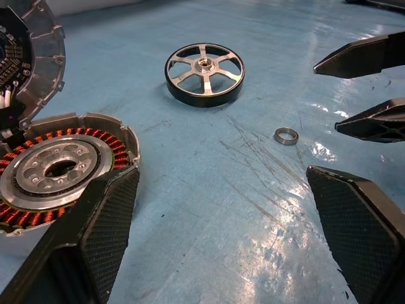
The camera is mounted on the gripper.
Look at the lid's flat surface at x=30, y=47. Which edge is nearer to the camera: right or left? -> the left edge
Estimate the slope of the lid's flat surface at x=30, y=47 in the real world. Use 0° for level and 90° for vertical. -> 86 degrees
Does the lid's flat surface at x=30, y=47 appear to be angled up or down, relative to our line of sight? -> down
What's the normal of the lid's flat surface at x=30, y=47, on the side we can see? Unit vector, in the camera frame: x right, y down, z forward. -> x=0.73, y=0.52, z=-0.44
